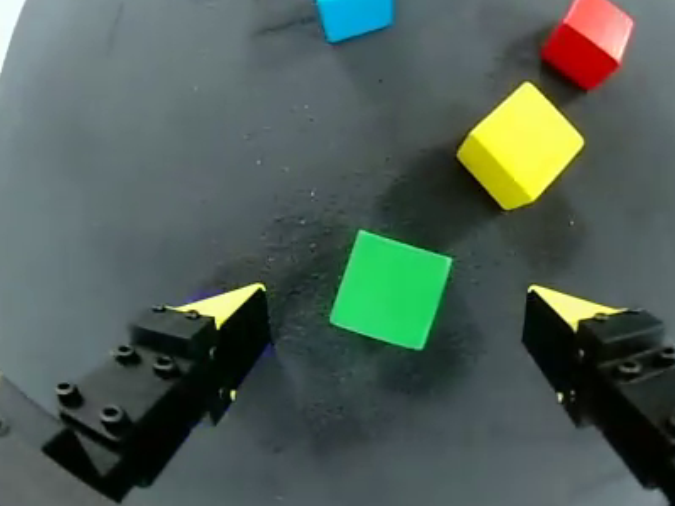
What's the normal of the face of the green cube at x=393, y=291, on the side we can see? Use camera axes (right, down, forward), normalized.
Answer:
(-0.15, 0.00, -0.99)
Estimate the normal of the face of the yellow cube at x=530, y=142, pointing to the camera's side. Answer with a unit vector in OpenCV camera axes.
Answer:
(-0.15, -0.01, -0.99)
